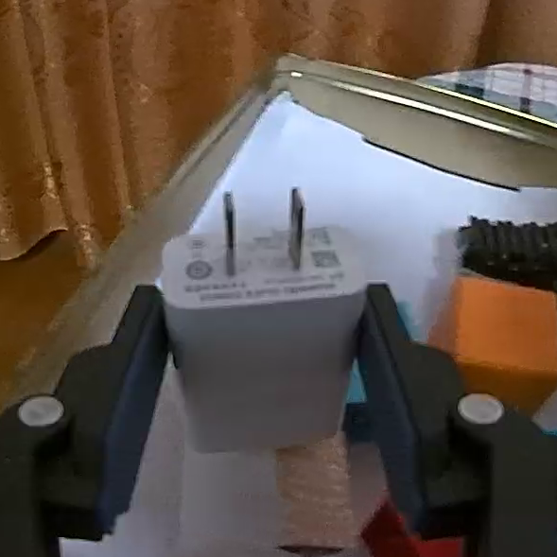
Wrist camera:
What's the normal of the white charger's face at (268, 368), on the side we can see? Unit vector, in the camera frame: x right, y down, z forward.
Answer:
(0.12, 0.65, -0.75)
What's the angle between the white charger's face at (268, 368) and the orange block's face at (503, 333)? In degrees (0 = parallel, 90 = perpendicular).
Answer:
79°
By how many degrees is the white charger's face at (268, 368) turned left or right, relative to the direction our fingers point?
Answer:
5° right
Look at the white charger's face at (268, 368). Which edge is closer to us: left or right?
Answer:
Left
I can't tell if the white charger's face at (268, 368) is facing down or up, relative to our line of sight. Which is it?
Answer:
Down
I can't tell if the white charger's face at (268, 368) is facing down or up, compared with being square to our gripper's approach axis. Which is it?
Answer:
Down
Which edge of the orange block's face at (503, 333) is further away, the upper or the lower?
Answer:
Upper
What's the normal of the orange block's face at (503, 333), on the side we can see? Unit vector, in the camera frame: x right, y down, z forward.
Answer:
(0.07, -0.62, -0.78)
